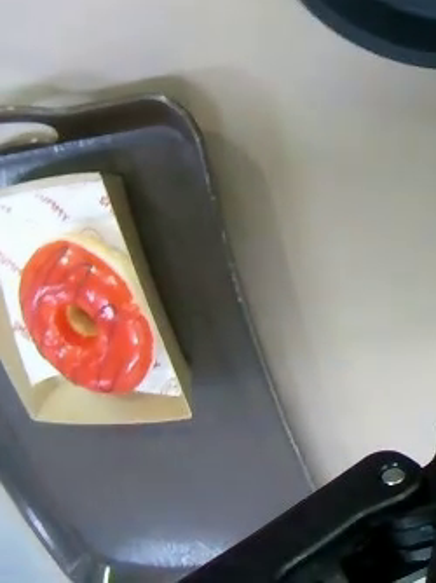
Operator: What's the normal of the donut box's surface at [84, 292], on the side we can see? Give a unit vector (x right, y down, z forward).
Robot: [-0.31, 0.36, -0.88]
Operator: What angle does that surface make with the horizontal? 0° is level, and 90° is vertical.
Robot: 4°.
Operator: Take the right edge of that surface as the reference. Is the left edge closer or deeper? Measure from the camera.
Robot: Deeper.
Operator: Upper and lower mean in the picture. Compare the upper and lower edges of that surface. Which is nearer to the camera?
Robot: Upper.
